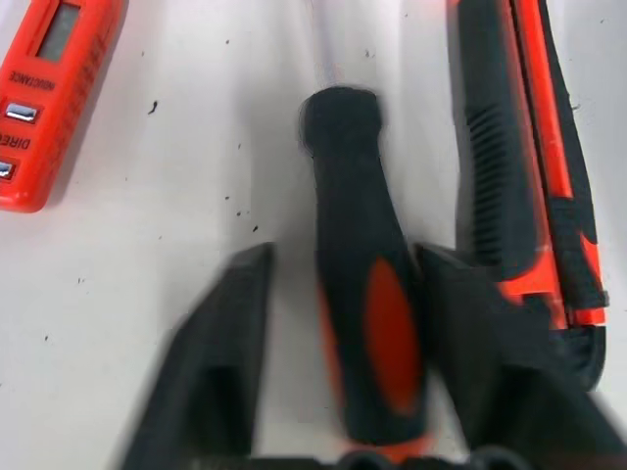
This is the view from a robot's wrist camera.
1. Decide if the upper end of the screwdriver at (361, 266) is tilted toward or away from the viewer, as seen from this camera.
away from the viewer
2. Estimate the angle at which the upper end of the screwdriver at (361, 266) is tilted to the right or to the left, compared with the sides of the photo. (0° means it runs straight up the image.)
9° to the left
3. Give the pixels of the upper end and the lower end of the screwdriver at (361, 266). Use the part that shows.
(333, 87) and (390, 460)
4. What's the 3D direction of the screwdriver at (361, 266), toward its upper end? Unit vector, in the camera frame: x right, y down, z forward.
[-0.12, -0.97, 0.23]
